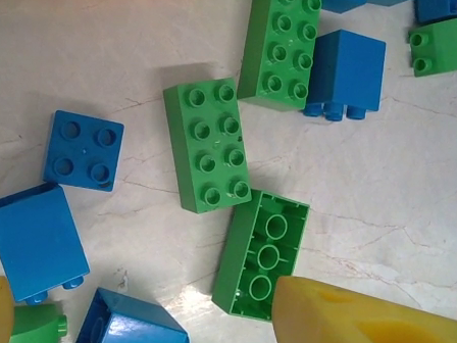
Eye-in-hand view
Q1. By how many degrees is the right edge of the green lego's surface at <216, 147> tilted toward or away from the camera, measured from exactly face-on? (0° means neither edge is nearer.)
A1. 28° away from the camera.

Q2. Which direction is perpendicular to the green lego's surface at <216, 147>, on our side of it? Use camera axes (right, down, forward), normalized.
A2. (0.49, 0.06, -0.87)

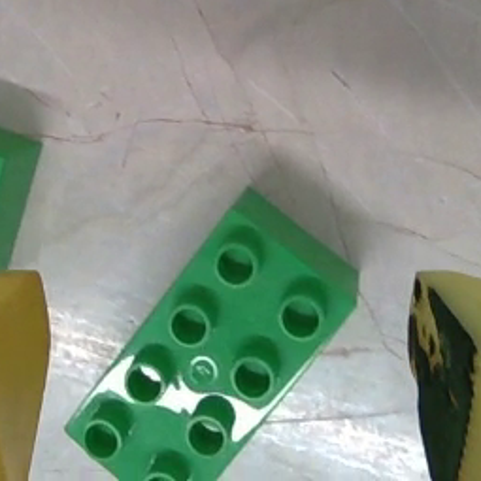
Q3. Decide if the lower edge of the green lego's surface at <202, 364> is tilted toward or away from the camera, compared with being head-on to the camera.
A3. Away from the camera.

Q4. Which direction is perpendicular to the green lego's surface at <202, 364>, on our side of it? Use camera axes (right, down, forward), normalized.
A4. (-0.19, 0.26, -0.95)

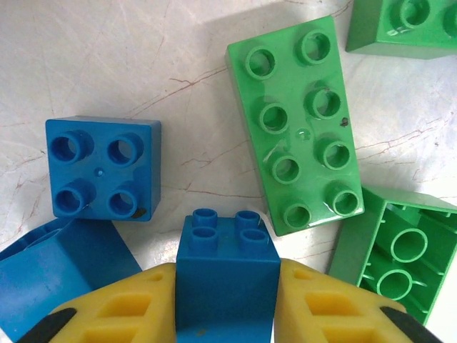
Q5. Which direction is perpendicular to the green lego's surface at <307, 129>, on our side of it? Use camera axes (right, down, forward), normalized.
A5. (0.02, 0.24, -0.97)

